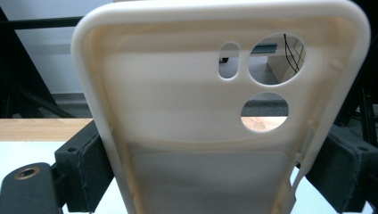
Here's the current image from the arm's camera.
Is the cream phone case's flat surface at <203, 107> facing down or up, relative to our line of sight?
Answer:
Down
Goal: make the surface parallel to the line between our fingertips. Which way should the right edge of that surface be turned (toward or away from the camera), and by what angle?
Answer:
Turn it away from the camera by 1 degree
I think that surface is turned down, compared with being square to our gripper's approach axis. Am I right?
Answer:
Yes
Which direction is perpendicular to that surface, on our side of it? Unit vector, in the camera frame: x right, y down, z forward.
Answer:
[-0.01, 0.48, -0.88]
